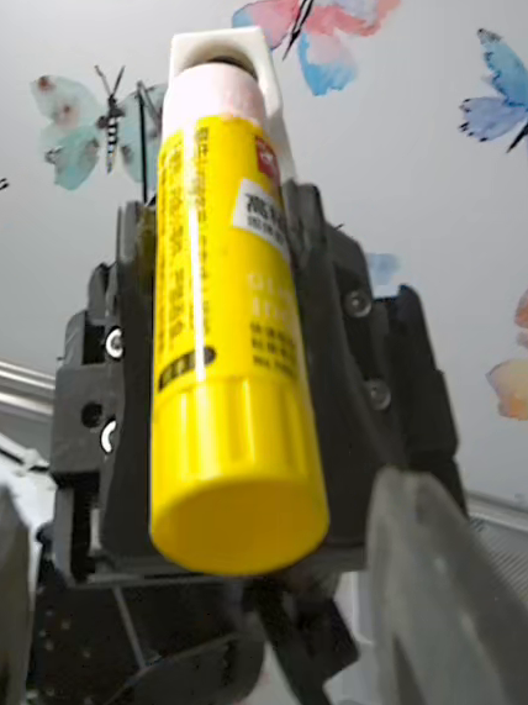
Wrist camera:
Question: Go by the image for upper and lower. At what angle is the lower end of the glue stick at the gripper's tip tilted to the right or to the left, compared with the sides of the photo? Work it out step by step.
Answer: Ends: lower (247, 576); upper (209, 62)
Result: 4 degrees to the right.

